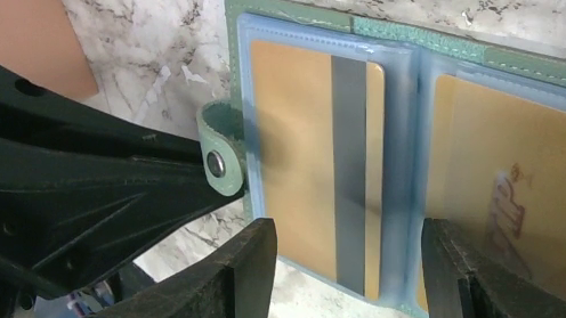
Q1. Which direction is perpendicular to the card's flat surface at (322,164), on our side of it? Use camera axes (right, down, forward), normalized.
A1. x=-0.68, y=0.36, z=-0.64

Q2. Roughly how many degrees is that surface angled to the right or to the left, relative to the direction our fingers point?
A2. 37 deg left

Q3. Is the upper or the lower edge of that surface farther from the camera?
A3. Lower

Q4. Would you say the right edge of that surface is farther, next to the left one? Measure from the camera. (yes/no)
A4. No

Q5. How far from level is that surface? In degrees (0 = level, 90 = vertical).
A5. 5 deg

